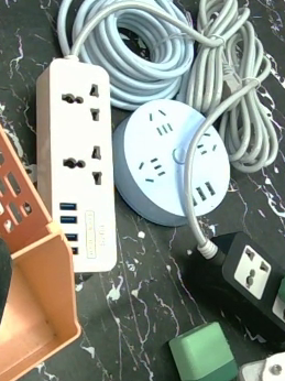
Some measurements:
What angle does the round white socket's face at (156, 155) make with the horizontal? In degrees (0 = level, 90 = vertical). 1°
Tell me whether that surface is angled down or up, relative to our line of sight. up
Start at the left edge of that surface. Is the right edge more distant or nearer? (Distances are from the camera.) more distant
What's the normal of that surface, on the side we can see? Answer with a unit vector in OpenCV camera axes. [0.48, -0.31, -0.82]
